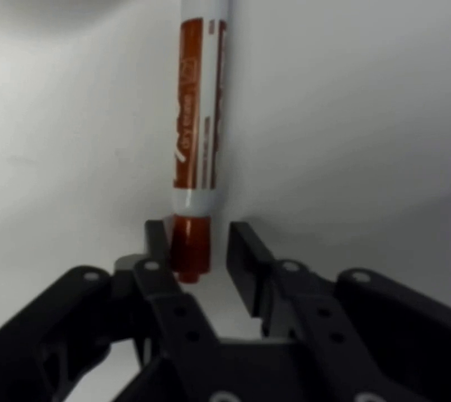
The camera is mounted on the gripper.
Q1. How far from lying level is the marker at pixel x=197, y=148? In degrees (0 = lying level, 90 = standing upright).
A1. 0 degrees

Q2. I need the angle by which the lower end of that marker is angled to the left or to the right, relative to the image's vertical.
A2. 4 degrees left

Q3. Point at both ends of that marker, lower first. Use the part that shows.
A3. x=188, y=283 and x=207, y=0

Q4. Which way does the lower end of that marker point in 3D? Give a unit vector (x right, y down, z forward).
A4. [-0.07, 0.99, 0.14]

